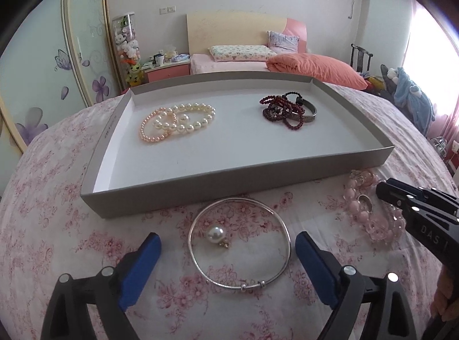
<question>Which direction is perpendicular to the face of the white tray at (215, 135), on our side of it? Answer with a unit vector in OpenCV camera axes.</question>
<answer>[0.02, -0.65, -0.76]</answer>
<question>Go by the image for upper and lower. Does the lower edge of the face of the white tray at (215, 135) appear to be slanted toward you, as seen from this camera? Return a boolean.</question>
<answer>True</answer>
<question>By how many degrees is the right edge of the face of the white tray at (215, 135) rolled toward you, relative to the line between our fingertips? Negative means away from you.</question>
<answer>0</answer>
